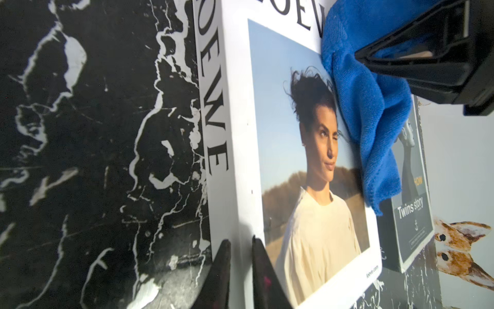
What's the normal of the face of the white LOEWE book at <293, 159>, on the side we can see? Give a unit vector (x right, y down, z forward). (0.56, -0.09, -0.82)
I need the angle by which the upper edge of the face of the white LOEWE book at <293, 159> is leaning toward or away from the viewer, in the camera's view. 7° away
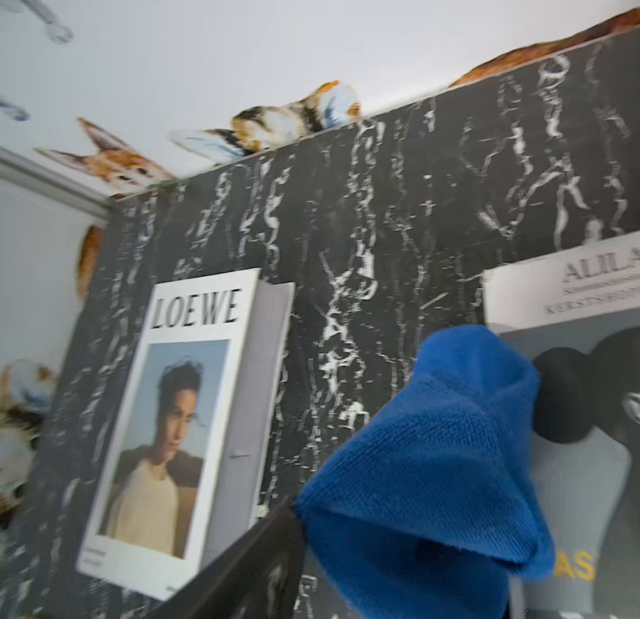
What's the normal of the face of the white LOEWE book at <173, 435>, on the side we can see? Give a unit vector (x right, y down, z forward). (-0.69, -0.27, -0.68)
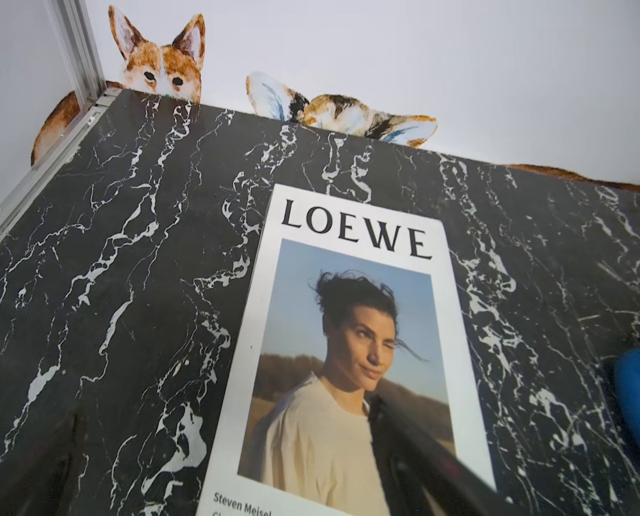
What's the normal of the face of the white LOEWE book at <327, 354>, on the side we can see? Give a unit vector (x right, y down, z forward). (0.30, -0.55, -0.78)
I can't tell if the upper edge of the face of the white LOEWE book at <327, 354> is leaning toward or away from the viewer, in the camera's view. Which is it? away
